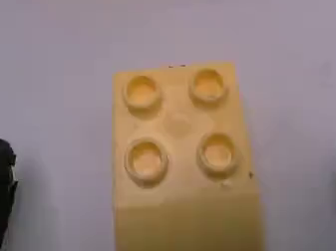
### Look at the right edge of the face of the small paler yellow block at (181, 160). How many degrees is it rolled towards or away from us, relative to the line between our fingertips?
0 degrees.

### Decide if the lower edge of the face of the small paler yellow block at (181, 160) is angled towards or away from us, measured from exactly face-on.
Towards us.

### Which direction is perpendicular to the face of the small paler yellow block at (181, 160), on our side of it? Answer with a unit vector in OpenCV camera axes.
[-0.04, -0.28, -0.96]

